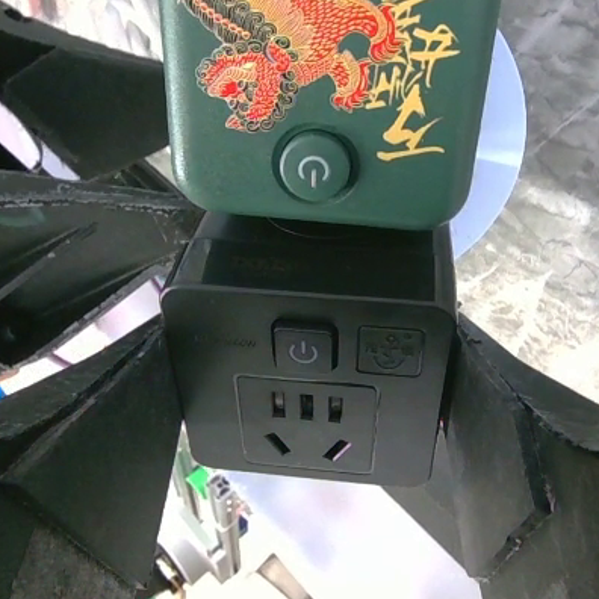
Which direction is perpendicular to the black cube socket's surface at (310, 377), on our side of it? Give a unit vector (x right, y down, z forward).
[-0.14, 0.56, -0.81]
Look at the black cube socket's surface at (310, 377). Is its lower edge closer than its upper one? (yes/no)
no
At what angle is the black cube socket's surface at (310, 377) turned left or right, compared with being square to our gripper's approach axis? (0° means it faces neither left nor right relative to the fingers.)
left by 5°
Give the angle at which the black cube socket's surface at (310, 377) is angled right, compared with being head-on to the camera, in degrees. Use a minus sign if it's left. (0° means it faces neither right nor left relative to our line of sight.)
-9
